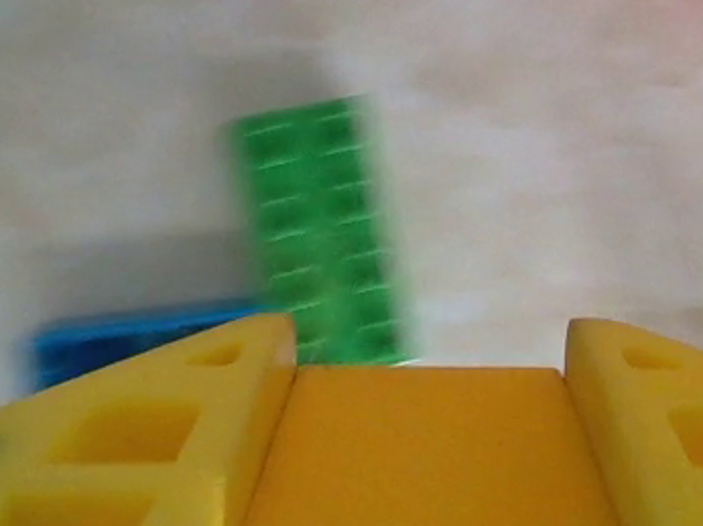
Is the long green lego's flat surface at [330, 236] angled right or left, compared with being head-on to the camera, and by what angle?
Right by 9 degrees
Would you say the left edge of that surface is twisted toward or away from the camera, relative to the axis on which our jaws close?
Toward
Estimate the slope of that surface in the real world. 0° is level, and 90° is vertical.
2 degrees
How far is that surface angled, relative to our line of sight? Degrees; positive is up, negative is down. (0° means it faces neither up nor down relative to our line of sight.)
-3
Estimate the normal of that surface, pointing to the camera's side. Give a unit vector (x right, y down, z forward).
(0.18, 0.08, -0.98)
